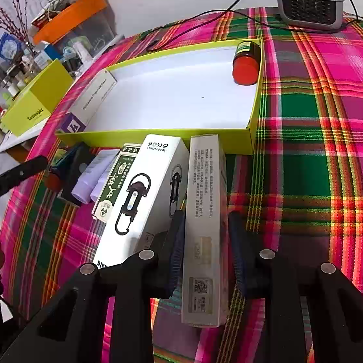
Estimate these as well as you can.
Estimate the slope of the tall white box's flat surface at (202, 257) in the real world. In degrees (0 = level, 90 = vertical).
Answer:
4 degrees
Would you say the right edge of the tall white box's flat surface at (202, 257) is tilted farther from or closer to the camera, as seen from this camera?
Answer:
closer to the camera
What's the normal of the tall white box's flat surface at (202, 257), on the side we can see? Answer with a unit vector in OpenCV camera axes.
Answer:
x=-0.31, y=-0.45, z=-0.83
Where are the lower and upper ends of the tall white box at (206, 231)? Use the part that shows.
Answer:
(205, 326) and (207, 134)
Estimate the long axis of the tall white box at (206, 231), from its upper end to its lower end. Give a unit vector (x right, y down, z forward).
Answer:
x=-0.08, y=0.88, z=-0.46
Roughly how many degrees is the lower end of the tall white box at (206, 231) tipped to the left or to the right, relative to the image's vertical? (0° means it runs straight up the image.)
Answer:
1 degree to the left
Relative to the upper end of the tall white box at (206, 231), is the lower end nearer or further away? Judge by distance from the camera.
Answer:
nearer
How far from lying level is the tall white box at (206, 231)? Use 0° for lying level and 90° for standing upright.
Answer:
1 degree
